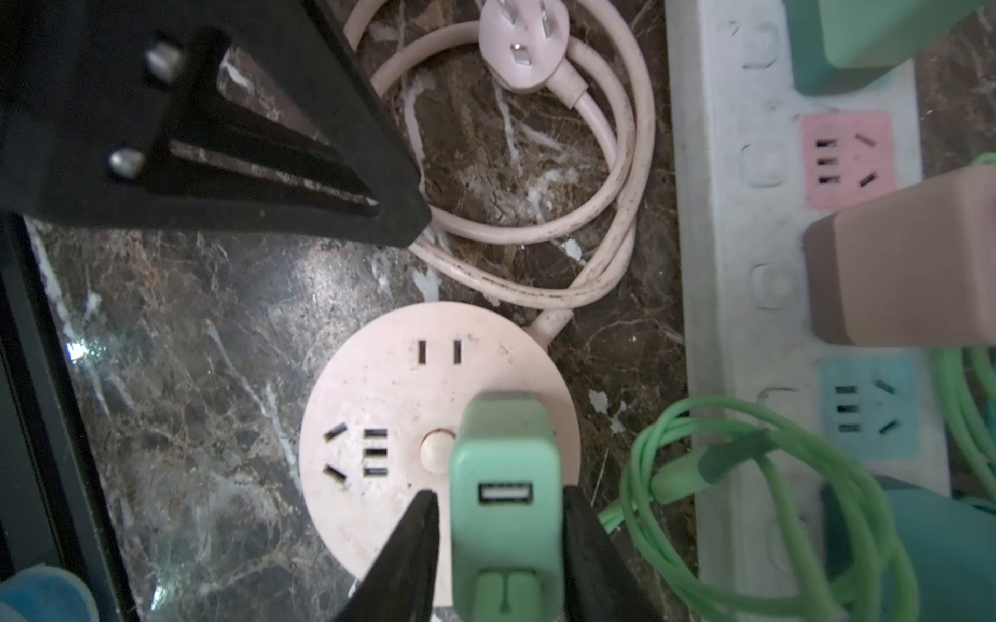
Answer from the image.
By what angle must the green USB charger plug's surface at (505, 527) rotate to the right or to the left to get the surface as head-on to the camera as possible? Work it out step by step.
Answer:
Normal (right, down, forward): x=-0.02, y=-0.05, z=-1.00
Result: 0°
